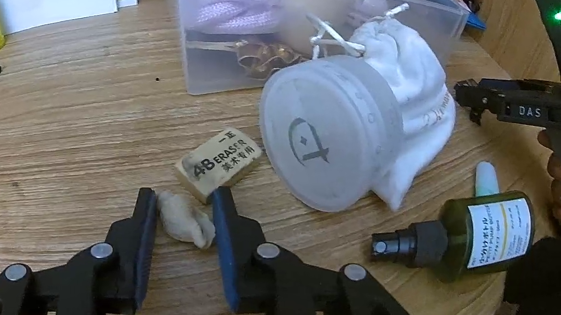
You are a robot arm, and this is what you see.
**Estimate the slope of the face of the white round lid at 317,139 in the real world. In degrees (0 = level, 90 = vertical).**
86 deg

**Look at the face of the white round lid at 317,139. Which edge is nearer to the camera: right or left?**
the right edge

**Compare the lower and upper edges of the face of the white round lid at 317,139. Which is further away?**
the lower edge

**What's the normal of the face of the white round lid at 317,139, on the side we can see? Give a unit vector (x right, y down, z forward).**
[-0.70, 0.38, -0.60]

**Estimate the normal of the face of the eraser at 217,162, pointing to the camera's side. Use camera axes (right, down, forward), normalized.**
[0.25, -0.54, -0.80]

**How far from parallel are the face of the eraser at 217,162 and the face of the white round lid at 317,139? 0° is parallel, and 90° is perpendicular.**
84 deg

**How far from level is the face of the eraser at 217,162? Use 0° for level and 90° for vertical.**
4 deg

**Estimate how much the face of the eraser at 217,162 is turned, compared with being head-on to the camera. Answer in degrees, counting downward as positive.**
-32

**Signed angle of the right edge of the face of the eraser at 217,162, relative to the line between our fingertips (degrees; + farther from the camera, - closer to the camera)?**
-2

